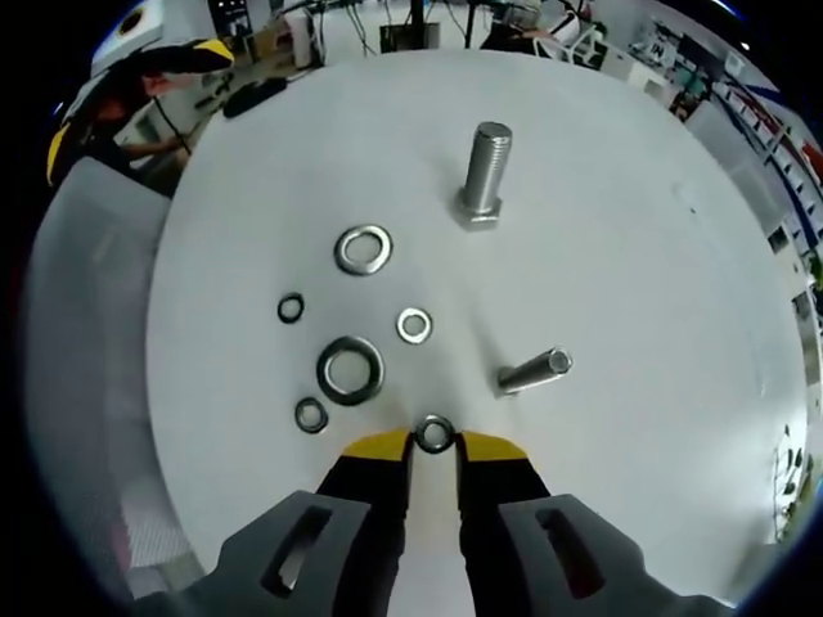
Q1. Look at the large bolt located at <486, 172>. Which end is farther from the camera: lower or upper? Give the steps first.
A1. Ends: upper <494, 122>; lower <476, 222>
Axis, lower to upper (right, down, forward): [-0.07, -0.38, -0.92]
Result: The lower end

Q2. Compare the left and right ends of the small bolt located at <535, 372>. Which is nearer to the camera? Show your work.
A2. Ends: right <571, 357>; left <497, 386>
Axis, left to right (right, down, forward): [-0.01, -0.37, -0.93]
Result: The right end

